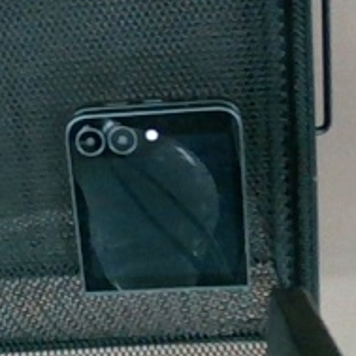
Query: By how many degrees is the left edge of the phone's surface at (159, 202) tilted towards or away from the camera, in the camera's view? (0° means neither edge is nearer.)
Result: towards the camera by 3 degrees
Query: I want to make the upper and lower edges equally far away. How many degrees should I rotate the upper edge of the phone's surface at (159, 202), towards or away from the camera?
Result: turn it away from the camera by 31 degrees
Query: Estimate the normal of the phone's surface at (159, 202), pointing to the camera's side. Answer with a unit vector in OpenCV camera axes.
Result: [0.06, 0.48, -0.87]
